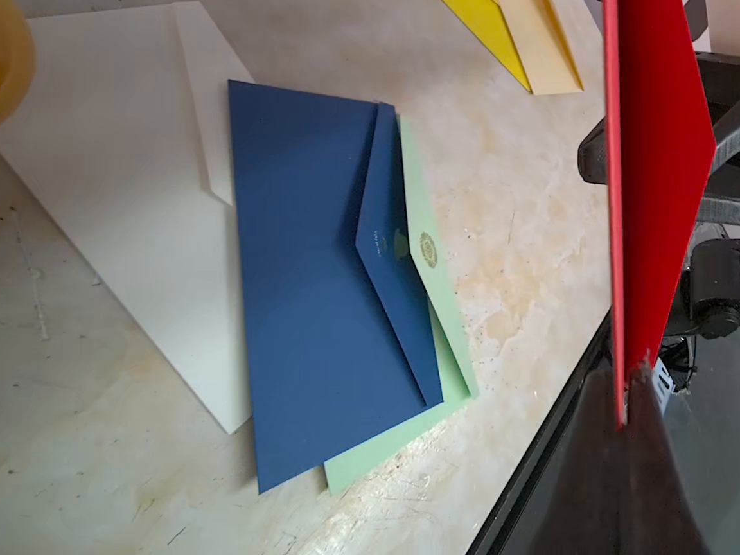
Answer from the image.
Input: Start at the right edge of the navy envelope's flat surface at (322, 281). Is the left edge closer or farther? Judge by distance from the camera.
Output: Closer.
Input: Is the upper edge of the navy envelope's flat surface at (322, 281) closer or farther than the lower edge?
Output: Farther.
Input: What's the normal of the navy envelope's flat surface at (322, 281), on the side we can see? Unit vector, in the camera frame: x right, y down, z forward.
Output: x=0.43, y=-0.21, z=-0.88
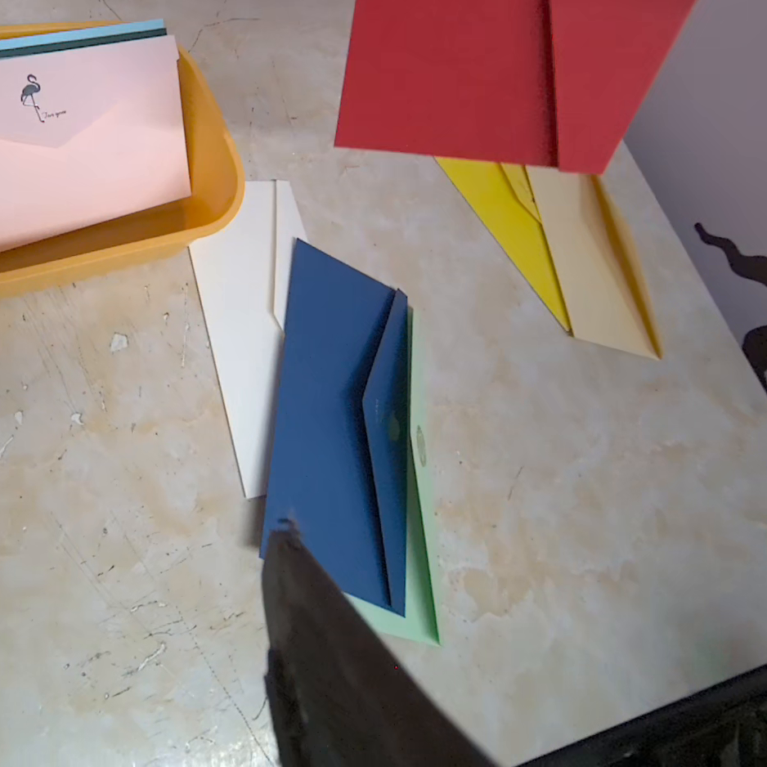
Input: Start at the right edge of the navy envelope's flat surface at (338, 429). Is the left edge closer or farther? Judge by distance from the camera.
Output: Closer.
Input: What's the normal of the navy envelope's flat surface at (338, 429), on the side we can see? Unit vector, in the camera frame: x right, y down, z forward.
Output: x=0.68, y=-0.26, z=-0.69
